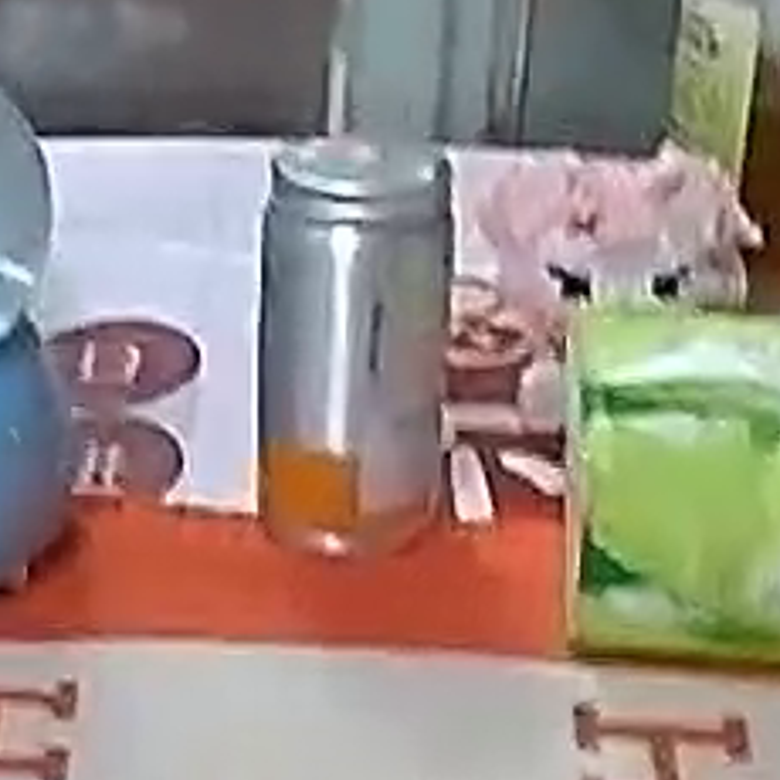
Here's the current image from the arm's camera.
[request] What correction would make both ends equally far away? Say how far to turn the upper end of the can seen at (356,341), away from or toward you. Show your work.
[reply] Ends: upper (356,137); lower (357,547)
Axis, lower to upper (right, down, forward): x=0.00, y=-0.93, z=-0.36
Result: turn it 20° away from me
